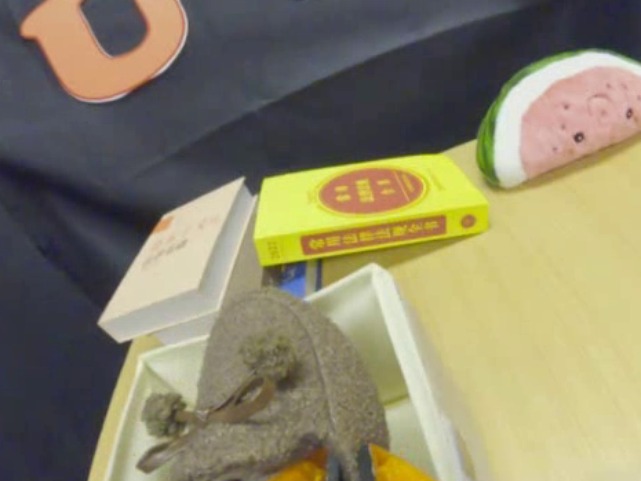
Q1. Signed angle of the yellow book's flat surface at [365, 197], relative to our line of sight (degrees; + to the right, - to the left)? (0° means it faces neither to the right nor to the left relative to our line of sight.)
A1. -7

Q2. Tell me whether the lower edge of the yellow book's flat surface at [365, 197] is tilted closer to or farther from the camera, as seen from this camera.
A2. Closer to the camera.

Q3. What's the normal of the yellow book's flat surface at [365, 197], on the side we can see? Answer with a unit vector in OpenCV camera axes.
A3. (-0.13, -0.80, -0.59)

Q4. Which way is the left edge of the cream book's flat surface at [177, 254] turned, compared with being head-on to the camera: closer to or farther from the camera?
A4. Farther from the camera.

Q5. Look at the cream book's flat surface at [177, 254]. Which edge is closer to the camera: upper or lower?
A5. The lower edge.

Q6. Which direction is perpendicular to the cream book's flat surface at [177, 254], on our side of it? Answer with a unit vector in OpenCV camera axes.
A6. (-0.44, -0.74, -0.51)

